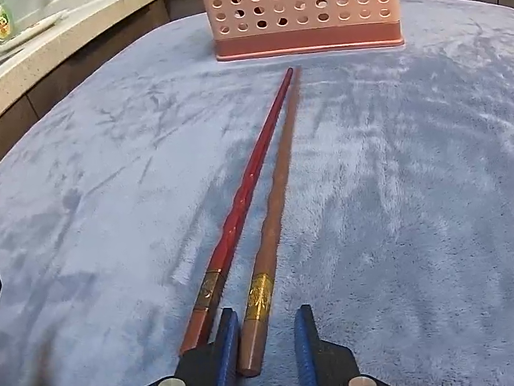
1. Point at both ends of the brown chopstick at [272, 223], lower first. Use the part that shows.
[246, 377] and [298, 69]
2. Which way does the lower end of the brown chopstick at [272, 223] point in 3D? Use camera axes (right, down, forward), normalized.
(-0.15, 0.67, -0.73)
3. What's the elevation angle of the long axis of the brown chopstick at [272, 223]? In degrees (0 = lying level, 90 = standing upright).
1 degree
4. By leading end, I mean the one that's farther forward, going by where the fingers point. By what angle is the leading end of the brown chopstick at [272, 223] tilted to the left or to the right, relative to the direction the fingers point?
to the right by 9 degrees
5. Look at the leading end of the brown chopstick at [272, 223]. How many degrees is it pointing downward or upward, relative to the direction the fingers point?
upward by 34 degrees
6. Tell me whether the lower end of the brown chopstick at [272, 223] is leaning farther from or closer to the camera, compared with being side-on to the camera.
closer to the camera
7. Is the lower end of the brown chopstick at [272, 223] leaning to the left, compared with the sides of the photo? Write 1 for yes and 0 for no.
1
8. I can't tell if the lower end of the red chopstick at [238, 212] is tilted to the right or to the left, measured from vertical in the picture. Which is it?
to the left
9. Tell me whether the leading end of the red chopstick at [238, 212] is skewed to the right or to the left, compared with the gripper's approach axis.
to the right
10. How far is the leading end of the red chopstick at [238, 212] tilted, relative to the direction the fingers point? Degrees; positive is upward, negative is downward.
35
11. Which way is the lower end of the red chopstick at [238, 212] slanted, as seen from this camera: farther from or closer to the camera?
closer to the camera
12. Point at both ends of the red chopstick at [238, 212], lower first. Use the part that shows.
[189, 356] and [291, 69]
